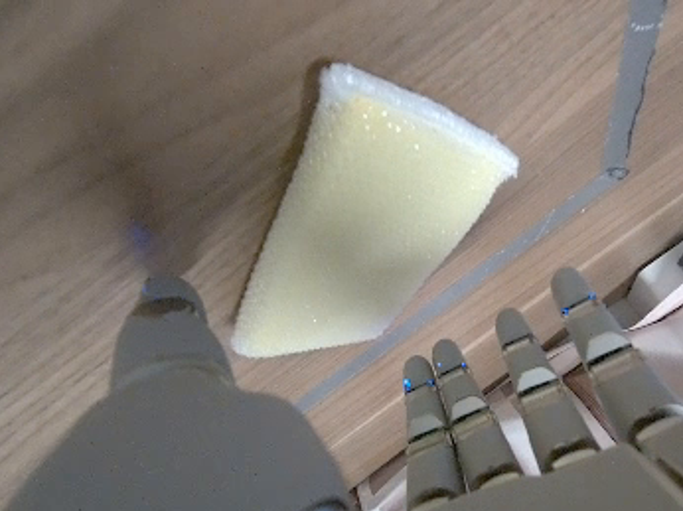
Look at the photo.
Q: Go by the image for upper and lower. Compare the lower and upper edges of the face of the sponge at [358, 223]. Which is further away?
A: lower
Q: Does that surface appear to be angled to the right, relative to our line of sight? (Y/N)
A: Y
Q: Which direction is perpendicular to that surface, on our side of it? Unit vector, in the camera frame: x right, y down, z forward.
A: [0.35, 0.68, -0.64]
